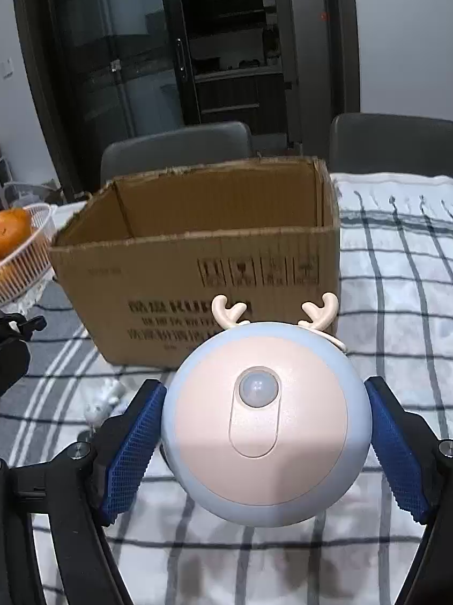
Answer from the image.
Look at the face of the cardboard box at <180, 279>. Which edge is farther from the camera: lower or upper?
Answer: Lower.
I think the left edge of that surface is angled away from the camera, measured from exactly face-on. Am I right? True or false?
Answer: True.
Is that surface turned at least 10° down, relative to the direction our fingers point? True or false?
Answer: True.
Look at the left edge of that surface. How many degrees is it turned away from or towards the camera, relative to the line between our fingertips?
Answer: 6° away.
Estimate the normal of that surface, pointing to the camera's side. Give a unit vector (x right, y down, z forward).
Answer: x=-0.17, y=0.70, z=-0.69
